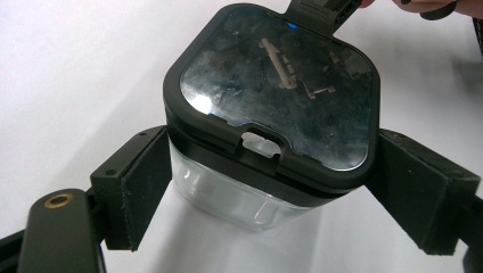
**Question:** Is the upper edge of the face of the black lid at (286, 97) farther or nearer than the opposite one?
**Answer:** farther

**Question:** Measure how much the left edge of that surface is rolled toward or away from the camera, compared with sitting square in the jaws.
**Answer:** 10° toward

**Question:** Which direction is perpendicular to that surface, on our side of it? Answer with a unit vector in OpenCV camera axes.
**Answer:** x=0.18, y=-0.49, z=-0.86

